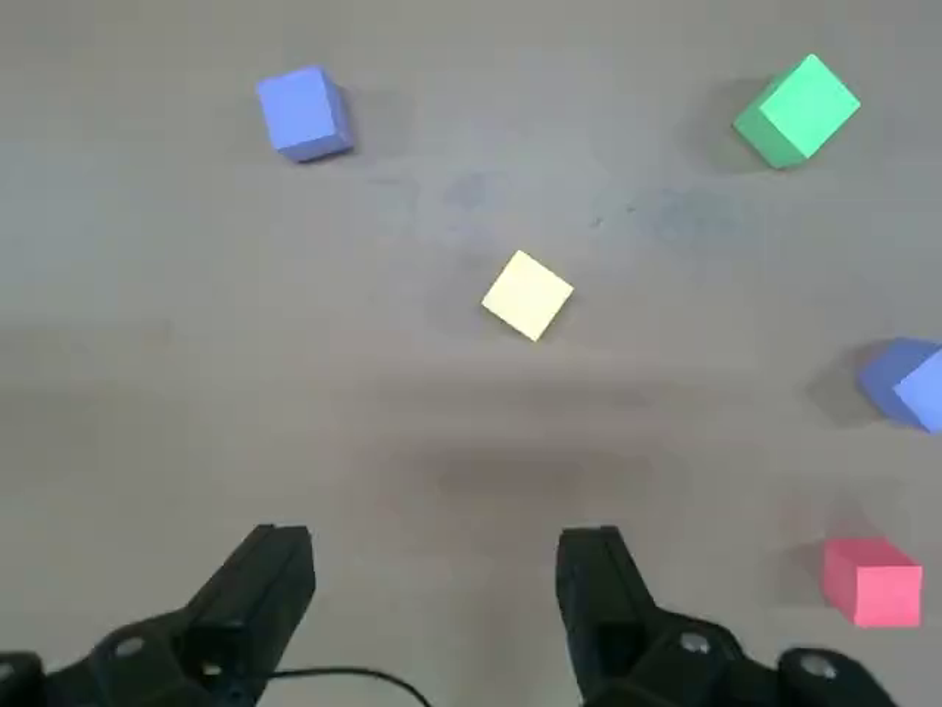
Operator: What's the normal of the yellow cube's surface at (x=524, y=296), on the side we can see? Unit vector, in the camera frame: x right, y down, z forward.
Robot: [-0.05, 0.17, -0.98]
